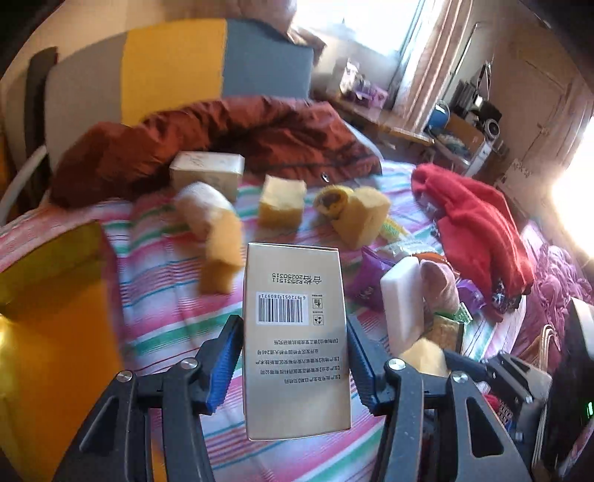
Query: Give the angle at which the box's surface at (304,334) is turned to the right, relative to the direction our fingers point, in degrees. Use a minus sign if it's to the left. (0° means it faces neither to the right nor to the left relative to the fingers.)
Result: 17
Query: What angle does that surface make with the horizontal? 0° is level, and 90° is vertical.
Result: 14°
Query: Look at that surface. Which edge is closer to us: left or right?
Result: left
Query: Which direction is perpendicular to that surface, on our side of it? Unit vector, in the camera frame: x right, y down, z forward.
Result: [0.26, -0.46, -0.85]
